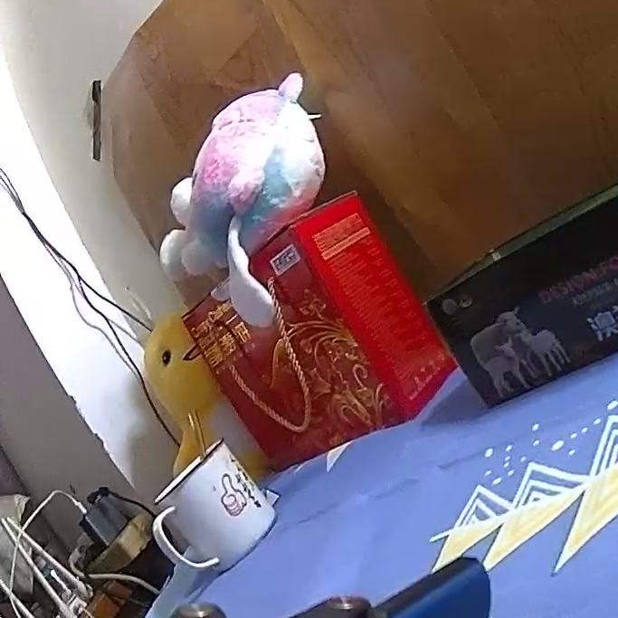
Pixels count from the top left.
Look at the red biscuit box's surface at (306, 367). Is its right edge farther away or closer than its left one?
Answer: Closer.
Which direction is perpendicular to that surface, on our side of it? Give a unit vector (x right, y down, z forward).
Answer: (-0.63, 0.37, -0.68)
